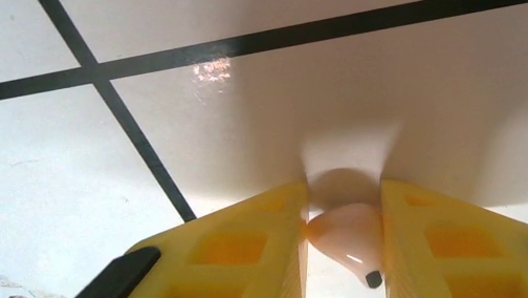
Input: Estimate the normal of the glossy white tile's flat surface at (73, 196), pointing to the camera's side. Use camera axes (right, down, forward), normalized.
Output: (-0.20, 0.70, -0.69)
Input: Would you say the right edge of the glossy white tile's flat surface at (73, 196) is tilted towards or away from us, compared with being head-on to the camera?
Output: towards
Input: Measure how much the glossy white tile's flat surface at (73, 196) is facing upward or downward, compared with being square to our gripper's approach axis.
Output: 5° down
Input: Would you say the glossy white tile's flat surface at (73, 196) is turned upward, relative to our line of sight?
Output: no
